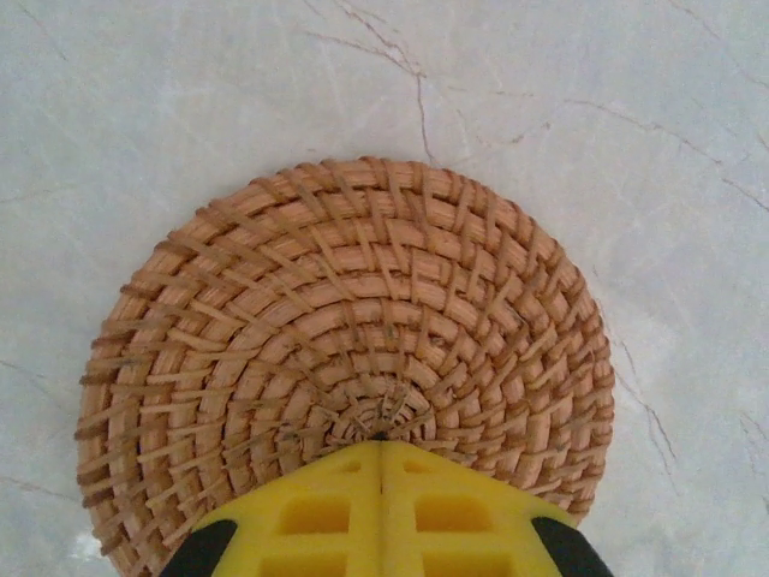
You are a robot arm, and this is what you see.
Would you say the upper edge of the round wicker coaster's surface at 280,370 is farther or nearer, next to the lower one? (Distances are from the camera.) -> nearer
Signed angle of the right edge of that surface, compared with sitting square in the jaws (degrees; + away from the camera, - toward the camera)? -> 10
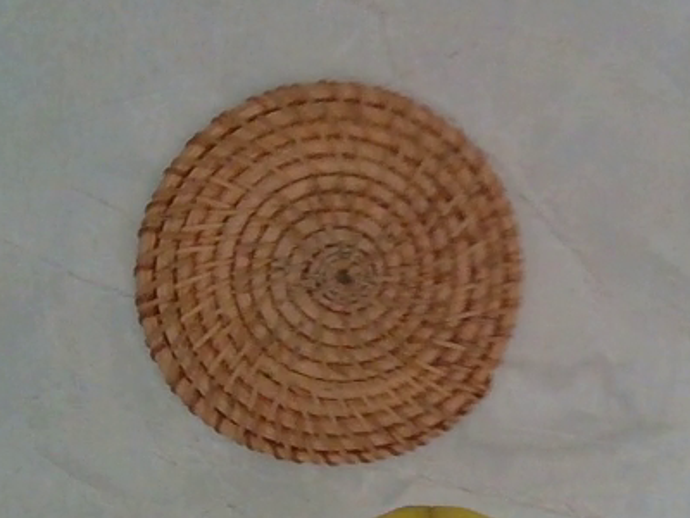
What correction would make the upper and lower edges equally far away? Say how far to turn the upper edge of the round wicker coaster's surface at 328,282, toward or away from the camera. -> 0°
